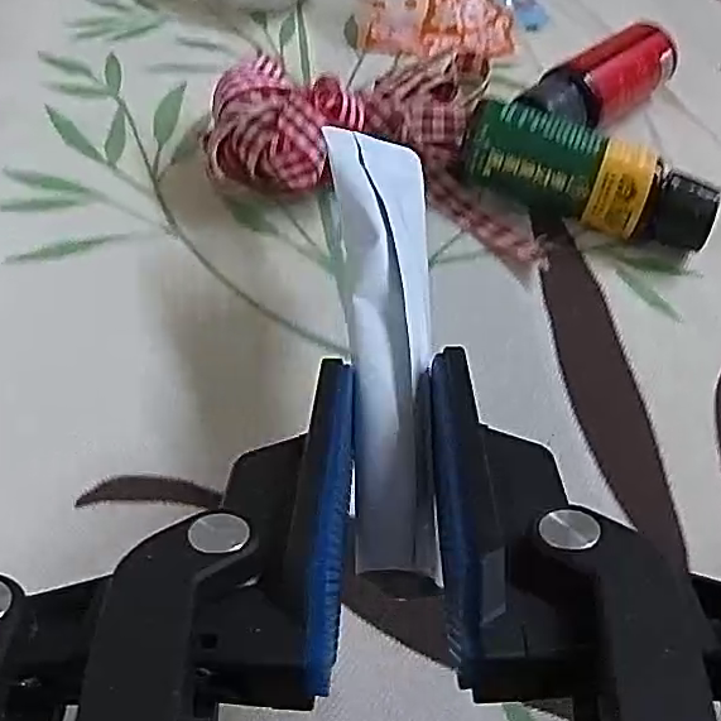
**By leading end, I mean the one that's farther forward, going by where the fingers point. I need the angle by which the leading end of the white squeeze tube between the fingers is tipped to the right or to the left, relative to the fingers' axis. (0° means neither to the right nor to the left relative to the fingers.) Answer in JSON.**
{"direction": "left", "degrees": 3}

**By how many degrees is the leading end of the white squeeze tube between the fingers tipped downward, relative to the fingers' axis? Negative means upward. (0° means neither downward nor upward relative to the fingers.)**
-33

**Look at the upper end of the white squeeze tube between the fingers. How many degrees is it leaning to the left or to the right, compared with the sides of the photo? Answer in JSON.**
{"direction": "left", "degrees": 3}

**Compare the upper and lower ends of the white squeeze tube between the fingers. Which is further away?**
The upper end

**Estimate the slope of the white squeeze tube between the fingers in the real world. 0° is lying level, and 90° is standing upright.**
6 deg

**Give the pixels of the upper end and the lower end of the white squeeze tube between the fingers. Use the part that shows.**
[378, 125] and [399, 579]

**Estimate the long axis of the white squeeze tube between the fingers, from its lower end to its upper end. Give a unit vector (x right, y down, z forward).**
x=-0.02, y=-0.87, z=0.49

